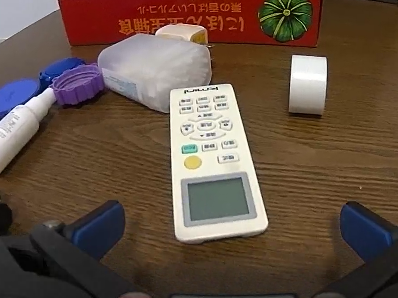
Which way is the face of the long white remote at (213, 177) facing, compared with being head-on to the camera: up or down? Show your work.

Normal (right, down, forward): (-0.09, -0.68, -0.73)
Result: Up.

